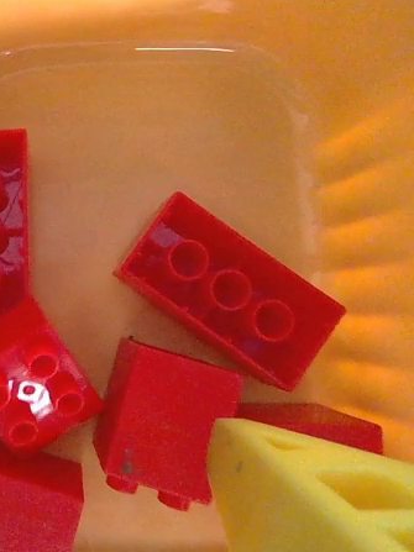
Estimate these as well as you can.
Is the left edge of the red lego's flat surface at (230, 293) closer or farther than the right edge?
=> Closer.
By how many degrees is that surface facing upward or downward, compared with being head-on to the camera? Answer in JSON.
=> {"direction": "down", "degrees": 2}
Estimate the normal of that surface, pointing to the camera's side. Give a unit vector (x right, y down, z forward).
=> x=0.25, y=0.00, z=-0.97
